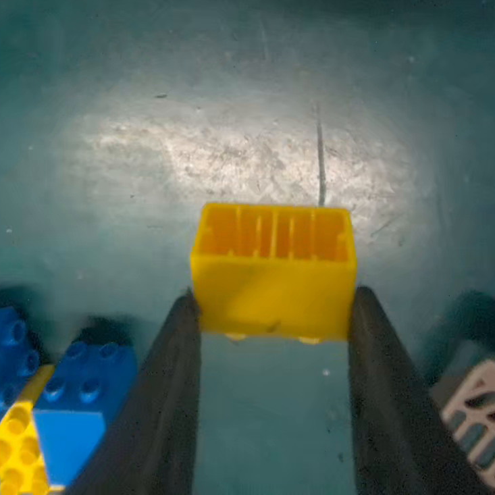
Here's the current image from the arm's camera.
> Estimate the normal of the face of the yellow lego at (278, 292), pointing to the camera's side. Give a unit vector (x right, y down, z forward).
x=-0.10, y=0.63, z=-0.77
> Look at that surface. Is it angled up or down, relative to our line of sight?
Down
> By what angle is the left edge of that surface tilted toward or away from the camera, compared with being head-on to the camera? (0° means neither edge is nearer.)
Away from the camera by 3 deg
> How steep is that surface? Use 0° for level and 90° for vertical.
5 deg
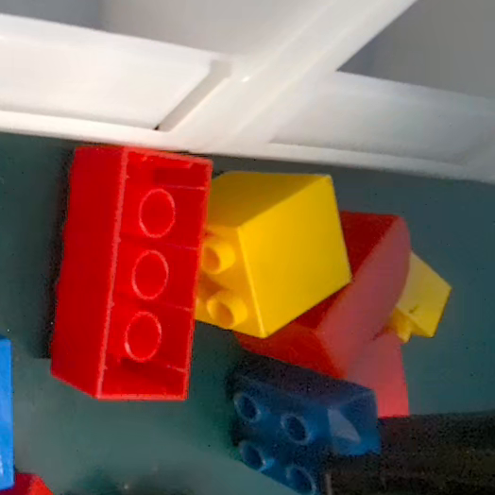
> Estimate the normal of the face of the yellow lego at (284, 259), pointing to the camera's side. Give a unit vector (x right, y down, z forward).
x=0.75, y=0.10, z=-0.66
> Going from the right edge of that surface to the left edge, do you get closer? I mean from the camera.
Yep
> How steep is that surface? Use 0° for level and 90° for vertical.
5 deg
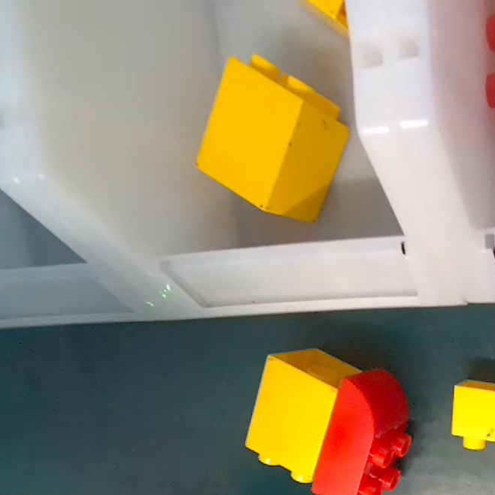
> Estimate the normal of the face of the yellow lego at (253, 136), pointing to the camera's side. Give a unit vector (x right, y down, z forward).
x=-0.58, y=-0.02, z=-0.81
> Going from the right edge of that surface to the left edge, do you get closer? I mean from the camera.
Nope
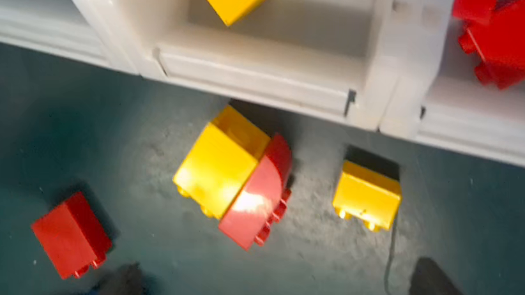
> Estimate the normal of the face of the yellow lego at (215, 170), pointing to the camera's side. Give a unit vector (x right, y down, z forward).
x=-0.22, y=0.33, z=-0.92
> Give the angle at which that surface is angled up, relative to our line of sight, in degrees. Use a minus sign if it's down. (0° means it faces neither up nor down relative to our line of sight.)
-23
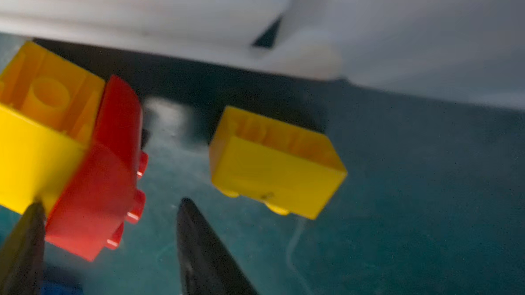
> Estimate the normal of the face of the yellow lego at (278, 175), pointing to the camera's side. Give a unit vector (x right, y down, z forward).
x=0.17, y=0.61, z=-0.77
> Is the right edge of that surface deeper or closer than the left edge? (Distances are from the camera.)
Deeper
